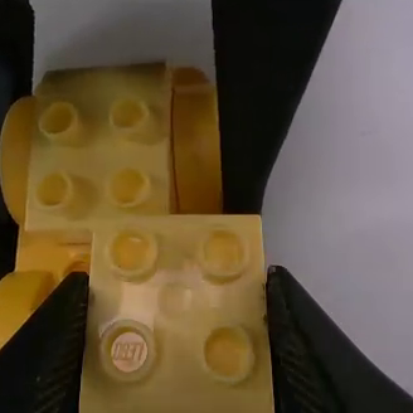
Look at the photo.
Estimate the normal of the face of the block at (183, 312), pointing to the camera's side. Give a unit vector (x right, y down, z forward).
(-0.01, -0.29, -0.96)
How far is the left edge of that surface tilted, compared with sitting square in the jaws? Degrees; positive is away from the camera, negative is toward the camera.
4
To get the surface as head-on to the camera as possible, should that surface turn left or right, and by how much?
Turn it 3 deg right.
